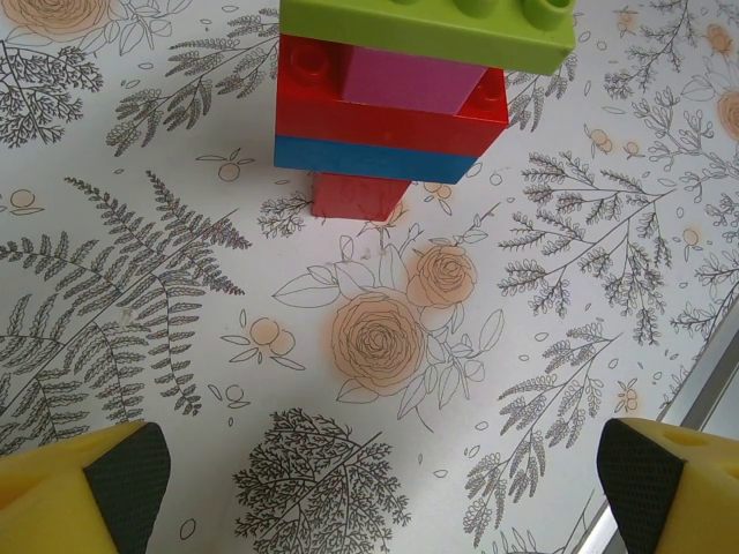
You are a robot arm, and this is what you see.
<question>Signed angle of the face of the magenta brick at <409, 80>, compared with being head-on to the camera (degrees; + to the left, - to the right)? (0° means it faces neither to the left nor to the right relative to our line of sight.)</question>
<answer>-5</answer>
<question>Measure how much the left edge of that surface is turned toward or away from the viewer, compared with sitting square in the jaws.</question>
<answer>0°</answer>
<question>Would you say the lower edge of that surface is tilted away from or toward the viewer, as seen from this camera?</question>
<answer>Away from the viewer</answer>
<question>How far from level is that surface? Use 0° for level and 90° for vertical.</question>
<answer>86°</answer>
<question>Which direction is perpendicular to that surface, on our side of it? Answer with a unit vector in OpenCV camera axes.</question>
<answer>(0.01, 0.95, -0.32)</answer>
